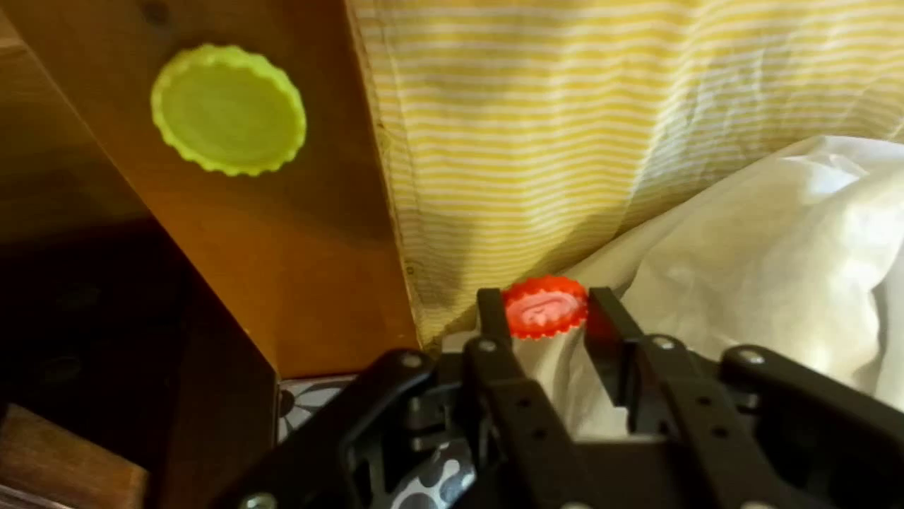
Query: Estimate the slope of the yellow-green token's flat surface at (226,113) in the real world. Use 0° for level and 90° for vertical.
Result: 1°
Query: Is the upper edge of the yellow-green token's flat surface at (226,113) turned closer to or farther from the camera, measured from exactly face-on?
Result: closer
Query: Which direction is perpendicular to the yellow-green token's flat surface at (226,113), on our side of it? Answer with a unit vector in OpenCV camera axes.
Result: (0.17, 0.76, -0.62)
